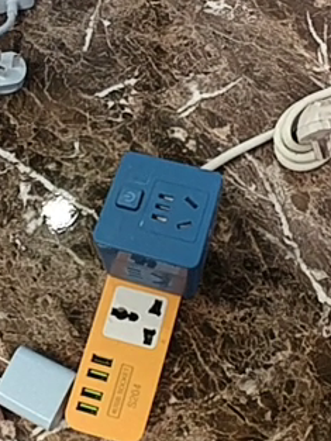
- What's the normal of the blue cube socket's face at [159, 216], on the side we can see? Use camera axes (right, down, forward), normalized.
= (-0.02, -0.41, -0.91)
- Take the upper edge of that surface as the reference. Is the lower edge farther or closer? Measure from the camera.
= closer
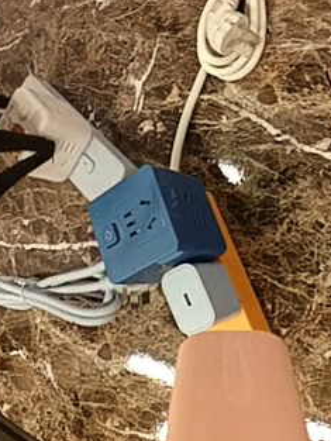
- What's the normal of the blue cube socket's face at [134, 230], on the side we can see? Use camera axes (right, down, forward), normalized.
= (-0.58, -0.08, -0.81)
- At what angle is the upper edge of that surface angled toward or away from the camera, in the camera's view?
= 4 degrees away from the camera
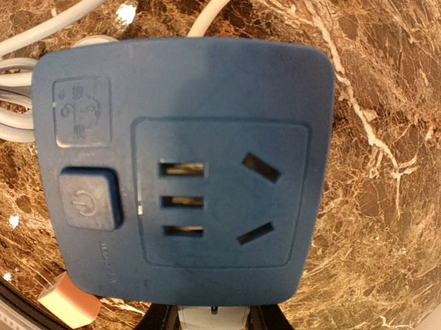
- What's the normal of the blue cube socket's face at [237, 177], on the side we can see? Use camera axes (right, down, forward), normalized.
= (0.06, 0.29, -0.96)
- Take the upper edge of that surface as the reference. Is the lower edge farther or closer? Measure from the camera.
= farther
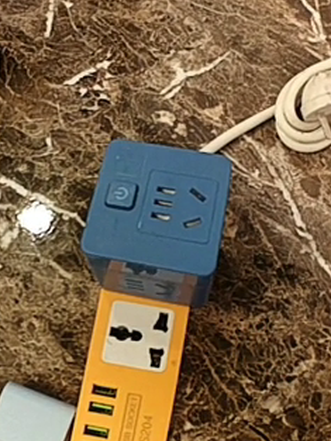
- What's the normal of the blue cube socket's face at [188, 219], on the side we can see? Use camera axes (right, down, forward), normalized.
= (-0.01, -0.40, -0.92)
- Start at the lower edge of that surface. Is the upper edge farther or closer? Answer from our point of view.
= farther
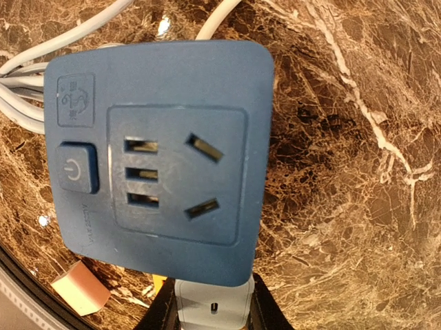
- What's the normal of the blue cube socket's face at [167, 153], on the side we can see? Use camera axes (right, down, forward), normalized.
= (-0.10, 0.24, -0.97)
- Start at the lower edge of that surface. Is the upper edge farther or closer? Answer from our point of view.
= closer
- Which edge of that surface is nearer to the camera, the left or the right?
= the right edge
